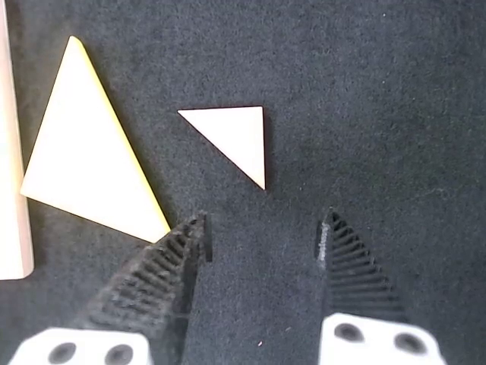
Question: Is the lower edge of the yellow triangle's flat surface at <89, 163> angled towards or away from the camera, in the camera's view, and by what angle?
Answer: Away from the camera by 4 degrees

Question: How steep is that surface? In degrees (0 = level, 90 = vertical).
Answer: 2 degrees

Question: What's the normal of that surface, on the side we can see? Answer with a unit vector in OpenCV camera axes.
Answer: (-0.01, 0.11, -0.99)

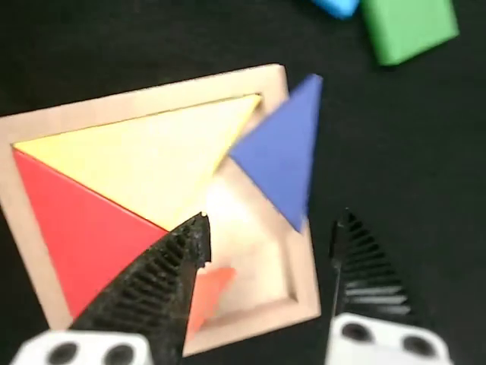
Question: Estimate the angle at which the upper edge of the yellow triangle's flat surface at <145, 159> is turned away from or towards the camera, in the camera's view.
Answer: Towards the camera by 12 degrees

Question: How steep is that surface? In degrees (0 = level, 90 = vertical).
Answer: 2 degrees

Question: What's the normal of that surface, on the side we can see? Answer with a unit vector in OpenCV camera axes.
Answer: (0.21, 0.27, -0.94)

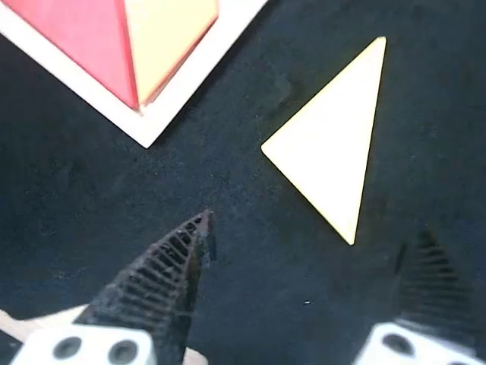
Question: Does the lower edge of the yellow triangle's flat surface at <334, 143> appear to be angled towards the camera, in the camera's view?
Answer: No

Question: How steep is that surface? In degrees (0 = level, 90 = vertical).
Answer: 0 degrees

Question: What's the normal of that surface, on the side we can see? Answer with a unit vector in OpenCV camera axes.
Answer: (0.05, 0.34, -0.94)

